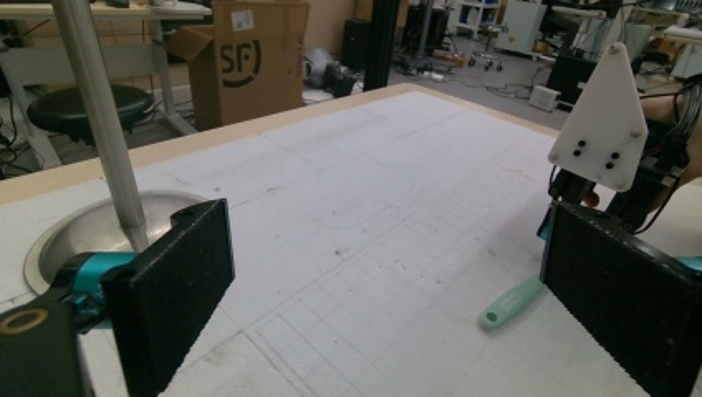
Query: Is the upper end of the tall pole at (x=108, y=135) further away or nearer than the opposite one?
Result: Nearer.
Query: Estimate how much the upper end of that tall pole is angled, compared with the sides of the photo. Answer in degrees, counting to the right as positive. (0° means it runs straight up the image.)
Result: -16
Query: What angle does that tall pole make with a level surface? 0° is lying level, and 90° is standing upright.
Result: 88°.
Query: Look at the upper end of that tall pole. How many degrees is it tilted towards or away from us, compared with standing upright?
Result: 2° away.
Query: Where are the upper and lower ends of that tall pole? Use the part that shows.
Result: (x=69, y=0) and (x=141, y=250)
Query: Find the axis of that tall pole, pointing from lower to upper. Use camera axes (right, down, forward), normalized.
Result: (0.08, -0.85, -0.52)
